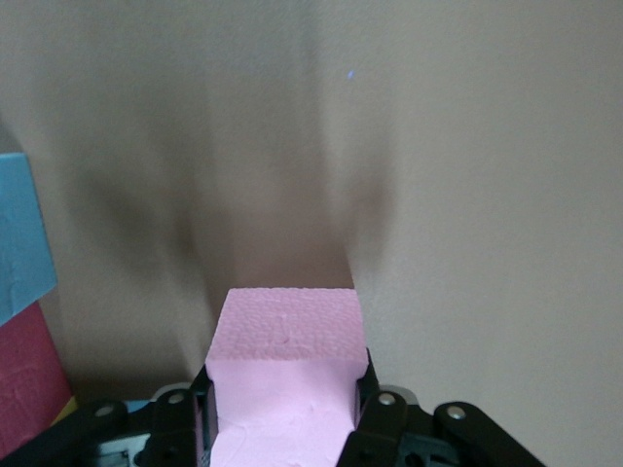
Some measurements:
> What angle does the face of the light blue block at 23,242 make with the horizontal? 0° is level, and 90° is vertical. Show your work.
Normal (right, down, forward): x=1.00, y=-0.03, z=0.02
Up: x=0.06, y=0.29, z=-0.95
Result: 89 deg.
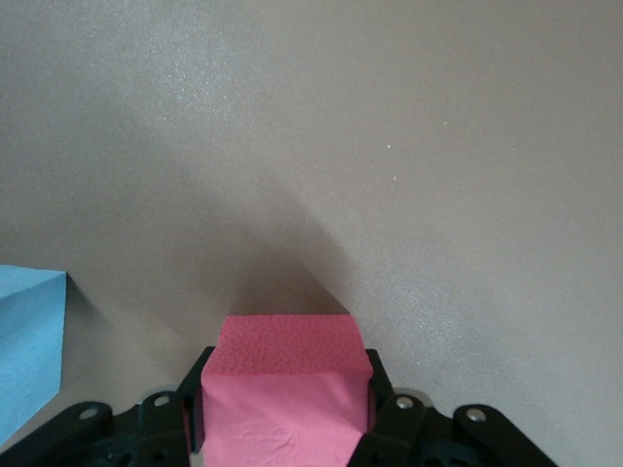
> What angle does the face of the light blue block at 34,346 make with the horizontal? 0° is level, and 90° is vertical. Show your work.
Normal (right, down, forward): x=0.99, y=0.12, z=0.08
Up: x=0.06, y=0.13, z=-0.99
Result: 90 deg.
